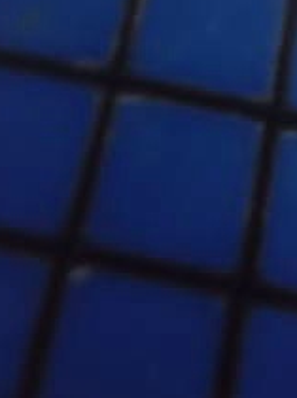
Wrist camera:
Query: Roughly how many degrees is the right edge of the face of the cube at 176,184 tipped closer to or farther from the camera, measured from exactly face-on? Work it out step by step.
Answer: Normal (right, down, forward): x=-0.05, y=-0.14, z=-0.99
Result: Closer to the camera by 1 degree
